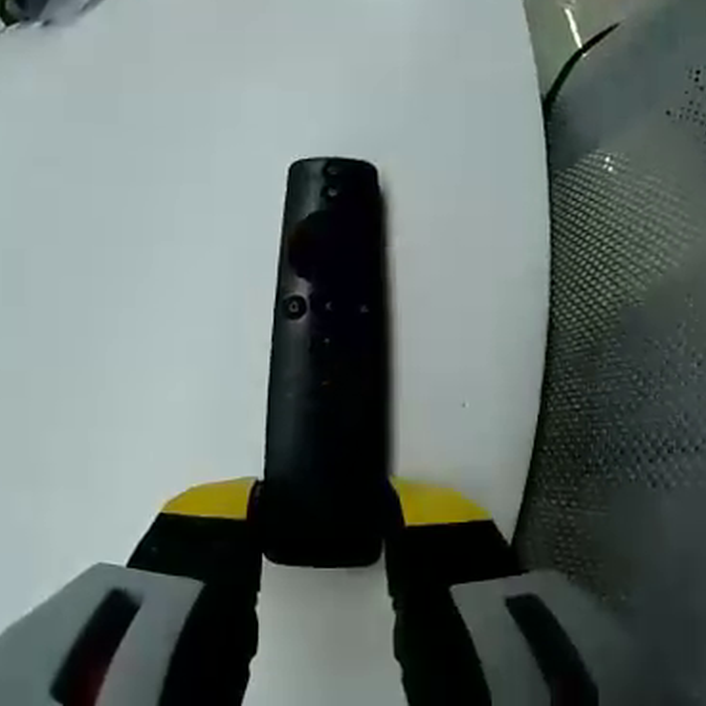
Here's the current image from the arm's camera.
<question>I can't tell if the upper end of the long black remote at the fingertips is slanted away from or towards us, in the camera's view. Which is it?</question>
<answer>Away from us.</answer>
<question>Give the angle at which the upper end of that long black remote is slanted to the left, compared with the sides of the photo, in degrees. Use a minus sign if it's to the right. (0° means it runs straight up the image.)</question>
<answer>-2</answer>
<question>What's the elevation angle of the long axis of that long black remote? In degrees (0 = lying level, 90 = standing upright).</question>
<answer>1°.</answer>
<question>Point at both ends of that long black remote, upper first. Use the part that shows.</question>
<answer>(332, 157) and (320, 566)</answer>
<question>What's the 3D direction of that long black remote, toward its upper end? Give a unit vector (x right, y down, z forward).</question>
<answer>[0.01, -0.97, 0.23]</answer>
